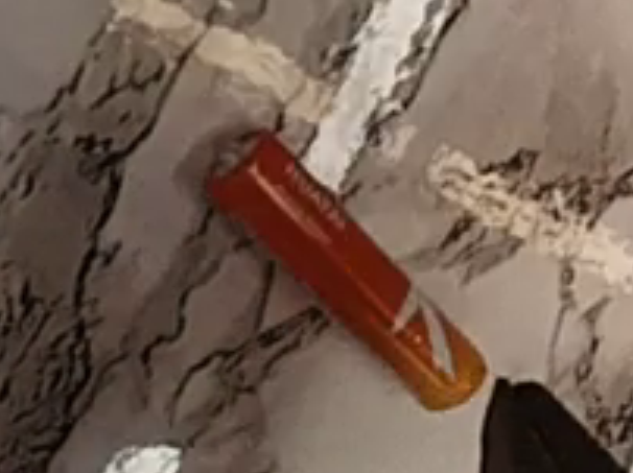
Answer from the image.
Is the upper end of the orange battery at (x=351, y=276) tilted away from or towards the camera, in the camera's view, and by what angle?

26° towards

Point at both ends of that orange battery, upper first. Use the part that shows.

(x=233, y=154) and (x=471, y=396)

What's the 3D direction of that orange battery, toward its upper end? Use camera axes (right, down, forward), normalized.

[-0.64, -0.67, -0.38]

